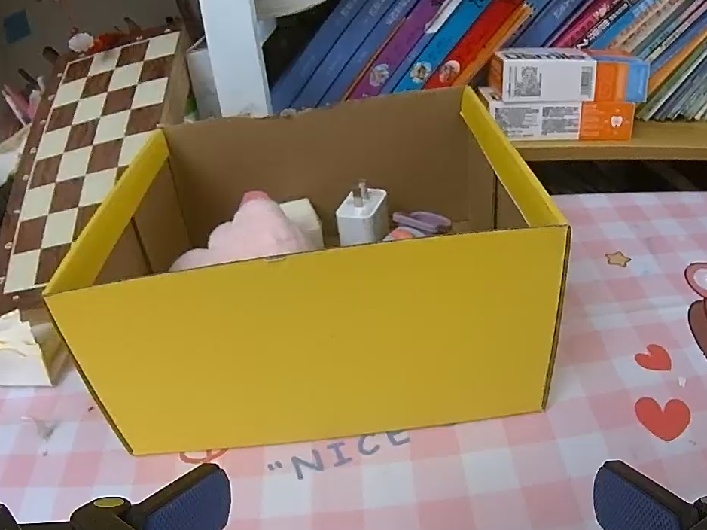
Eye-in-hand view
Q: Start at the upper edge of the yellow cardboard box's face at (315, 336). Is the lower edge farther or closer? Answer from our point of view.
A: farther
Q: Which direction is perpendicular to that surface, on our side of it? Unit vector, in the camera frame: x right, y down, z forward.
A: [0.03, 0.56, -0.83]
